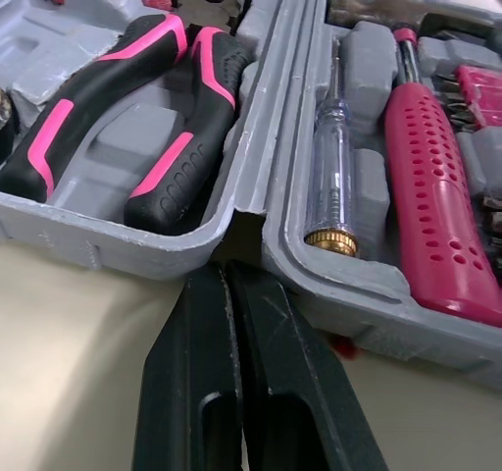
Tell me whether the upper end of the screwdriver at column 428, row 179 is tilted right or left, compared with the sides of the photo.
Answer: left
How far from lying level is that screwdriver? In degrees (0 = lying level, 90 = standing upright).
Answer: 6 degrees
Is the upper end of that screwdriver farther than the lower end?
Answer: yes
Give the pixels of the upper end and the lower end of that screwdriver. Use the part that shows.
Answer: column 397, row 30 and column 459, row 328
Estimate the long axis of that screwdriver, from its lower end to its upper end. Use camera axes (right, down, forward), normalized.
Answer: [0.15, -0.74, 0.66]
